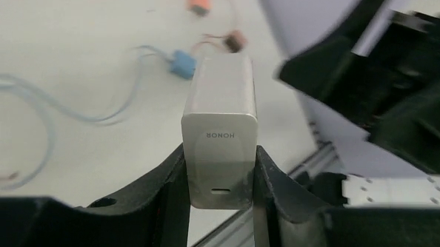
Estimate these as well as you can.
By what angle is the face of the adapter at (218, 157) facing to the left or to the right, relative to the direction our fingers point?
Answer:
to the right by 2°
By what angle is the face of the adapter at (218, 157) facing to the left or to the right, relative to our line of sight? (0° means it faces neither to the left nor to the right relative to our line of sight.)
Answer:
to the left by 1°
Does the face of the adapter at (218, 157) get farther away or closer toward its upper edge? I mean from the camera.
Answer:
closer
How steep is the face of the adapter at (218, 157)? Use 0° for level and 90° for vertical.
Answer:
63°
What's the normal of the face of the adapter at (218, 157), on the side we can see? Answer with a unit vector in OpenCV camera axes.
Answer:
(-0.02, 0.56, -0.83)
